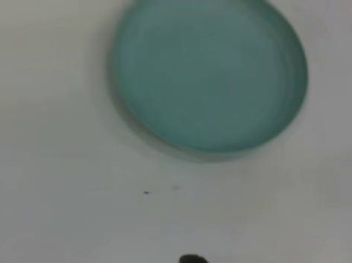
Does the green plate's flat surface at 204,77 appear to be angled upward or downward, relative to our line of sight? up
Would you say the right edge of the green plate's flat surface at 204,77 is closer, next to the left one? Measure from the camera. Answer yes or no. no
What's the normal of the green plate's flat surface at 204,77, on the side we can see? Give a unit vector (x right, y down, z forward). x=0.23, y=-0.39, z=-0.89
